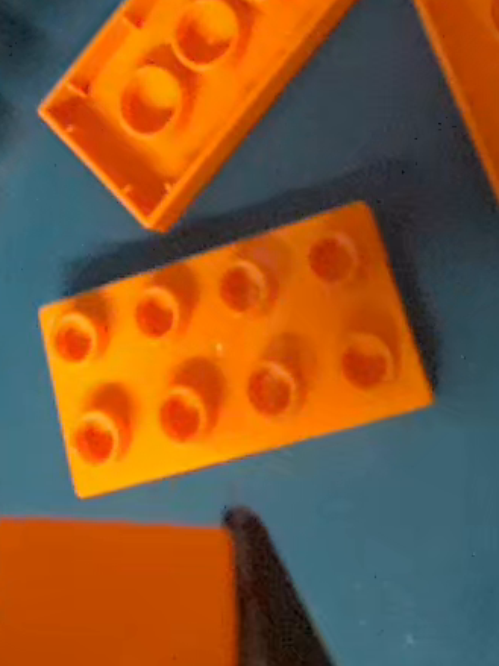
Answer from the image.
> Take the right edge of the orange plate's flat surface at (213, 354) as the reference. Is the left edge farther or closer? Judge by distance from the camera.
farther
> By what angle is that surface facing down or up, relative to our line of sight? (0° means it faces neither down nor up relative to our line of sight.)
1 degree down
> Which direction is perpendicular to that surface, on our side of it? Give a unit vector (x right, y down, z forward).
[-0.23, -0.01, -0.97]
